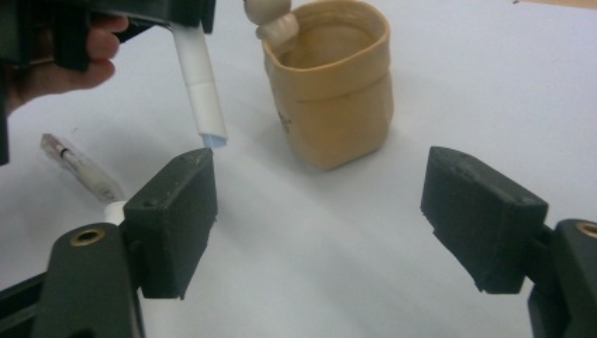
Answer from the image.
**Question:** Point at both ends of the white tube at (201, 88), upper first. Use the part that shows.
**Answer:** (185, 23) and (216, 147)

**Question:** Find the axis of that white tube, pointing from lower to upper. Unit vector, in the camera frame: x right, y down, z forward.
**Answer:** [-0.19, -0.96, -0.19]

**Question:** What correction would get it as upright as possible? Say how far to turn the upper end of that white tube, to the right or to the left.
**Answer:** Turn it left by 17 degrees.

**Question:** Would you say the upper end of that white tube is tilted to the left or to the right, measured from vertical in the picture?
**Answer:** Left.

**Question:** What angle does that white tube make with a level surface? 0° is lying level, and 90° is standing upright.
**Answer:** 52 degrees.

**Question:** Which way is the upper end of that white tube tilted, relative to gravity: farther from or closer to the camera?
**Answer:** Farther.

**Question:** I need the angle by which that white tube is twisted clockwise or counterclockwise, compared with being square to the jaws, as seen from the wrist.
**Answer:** CCW by 12 degrees.

